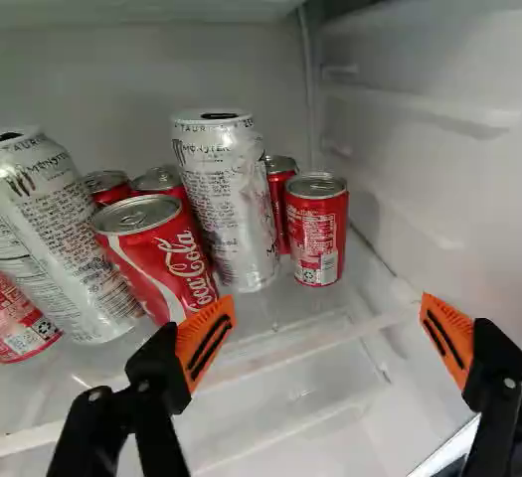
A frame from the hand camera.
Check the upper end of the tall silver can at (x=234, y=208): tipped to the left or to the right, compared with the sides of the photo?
To the left

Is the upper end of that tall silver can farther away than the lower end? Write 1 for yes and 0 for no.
0

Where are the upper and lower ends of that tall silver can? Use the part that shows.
(x=207, y=109) and (x=257, y=291)

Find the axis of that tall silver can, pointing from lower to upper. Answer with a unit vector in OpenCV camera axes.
x=-0.18, y=-0.86, z=-0.49

